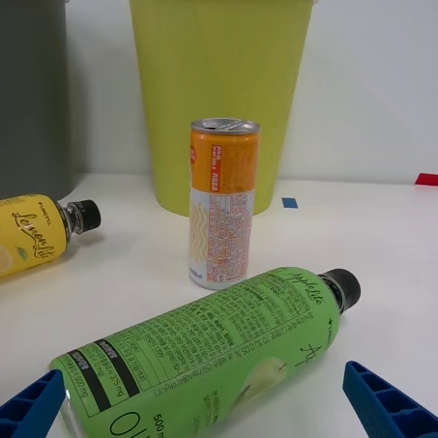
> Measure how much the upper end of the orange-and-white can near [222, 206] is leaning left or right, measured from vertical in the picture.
6° right
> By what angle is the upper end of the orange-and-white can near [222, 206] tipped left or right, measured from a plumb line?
3° right
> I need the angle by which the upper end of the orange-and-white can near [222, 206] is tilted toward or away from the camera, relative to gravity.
0°
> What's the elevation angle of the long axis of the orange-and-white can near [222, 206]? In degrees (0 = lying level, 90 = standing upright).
87°
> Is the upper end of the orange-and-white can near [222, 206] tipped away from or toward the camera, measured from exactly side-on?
Toward
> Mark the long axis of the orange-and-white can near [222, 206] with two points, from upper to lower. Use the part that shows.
[231, 118] and [214, 289]
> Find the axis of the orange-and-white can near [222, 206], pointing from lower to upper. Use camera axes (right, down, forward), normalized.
[0.09, -0.91, -0.40]
